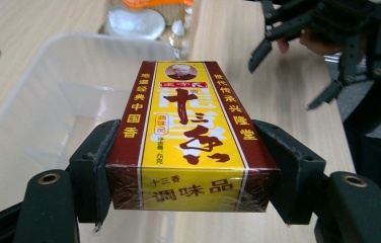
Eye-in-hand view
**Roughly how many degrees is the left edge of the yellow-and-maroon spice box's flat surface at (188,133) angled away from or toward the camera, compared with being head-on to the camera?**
toward by 7°

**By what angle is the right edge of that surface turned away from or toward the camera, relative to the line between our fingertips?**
away by 1°

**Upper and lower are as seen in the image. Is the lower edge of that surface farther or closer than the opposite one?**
closer

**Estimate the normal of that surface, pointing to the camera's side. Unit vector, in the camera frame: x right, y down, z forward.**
[0.08, -0.80, -0.59]

